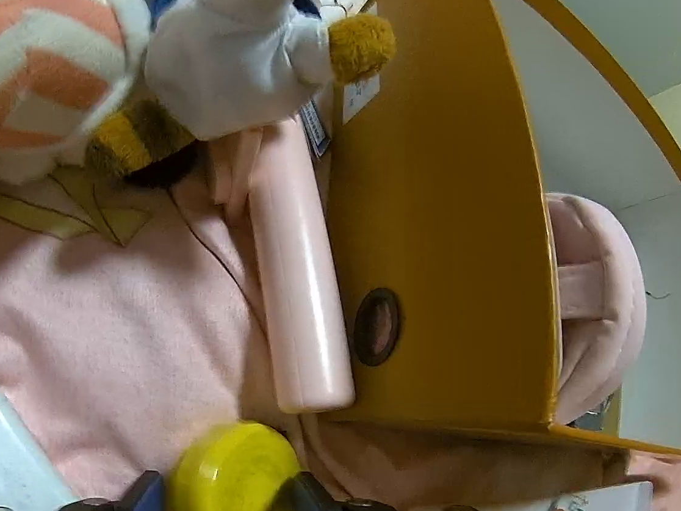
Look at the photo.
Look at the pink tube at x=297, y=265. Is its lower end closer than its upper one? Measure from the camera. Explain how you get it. Ends: lower x=314, y=411; upper x=273, y=121
Axis, upper to lower (right, down, forward): [0.15, 0.94, -0.31]
Result: Yes
